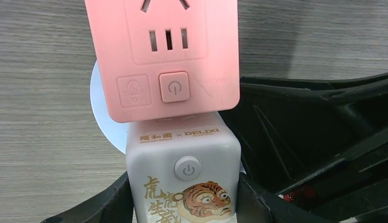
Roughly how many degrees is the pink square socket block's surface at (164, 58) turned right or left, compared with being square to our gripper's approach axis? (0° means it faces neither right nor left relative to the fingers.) right by 12°
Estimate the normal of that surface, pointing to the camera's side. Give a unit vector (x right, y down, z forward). x=0.19, y=0.22, z=-0.96
